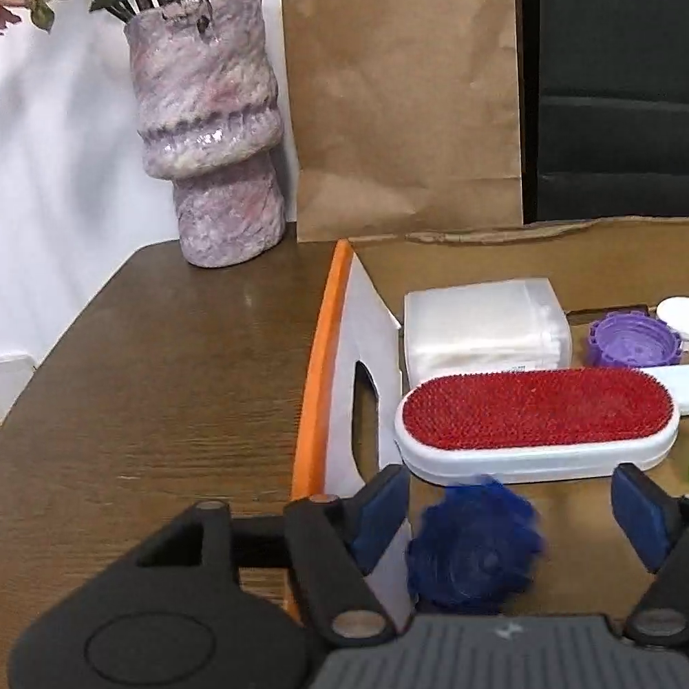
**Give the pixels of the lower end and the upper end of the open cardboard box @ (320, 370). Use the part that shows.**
(304, 501) and (345, 241)

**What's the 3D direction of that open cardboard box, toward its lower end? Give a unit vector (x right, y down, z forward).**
x=-0.08, y=0.60, z=-0.79

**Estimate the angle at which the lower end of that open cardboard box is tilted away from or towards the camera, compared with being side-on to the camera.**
54° towards.

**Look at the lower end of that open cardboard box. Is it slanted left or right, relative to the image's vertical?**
Left.

